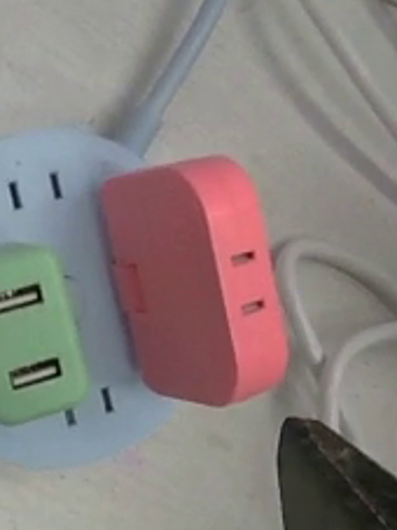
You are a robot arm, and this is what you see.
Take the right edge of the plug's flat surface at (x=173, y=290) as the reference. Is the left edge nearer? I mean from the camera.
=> nope
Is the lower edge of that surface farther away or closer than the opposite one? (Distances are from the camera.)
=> farther away
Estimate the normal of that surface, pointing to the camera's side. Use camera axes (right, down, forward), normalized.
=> (-0.80, 0.25, -0.55)
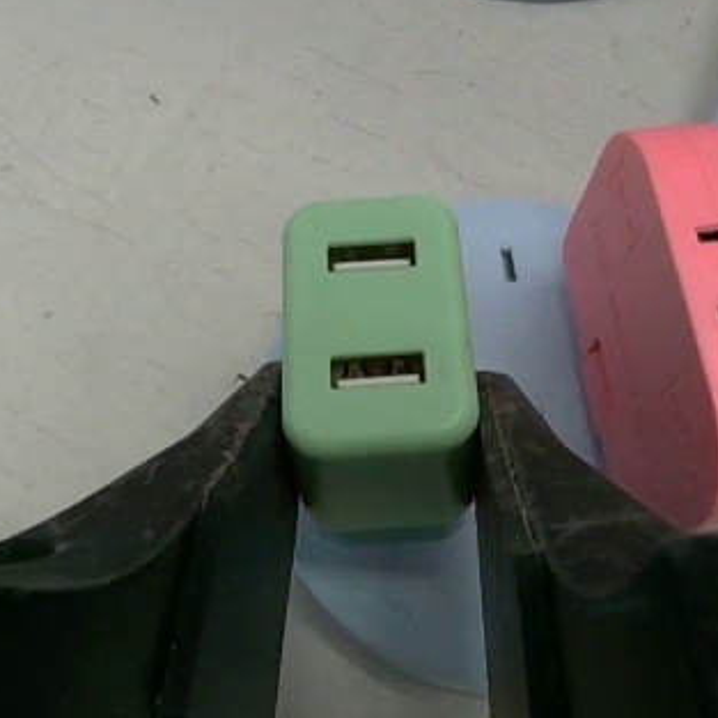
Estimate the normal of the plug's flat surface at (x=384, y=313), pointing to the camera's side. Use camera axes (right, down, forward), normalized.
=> (-0.07, -0.41, -0.91)
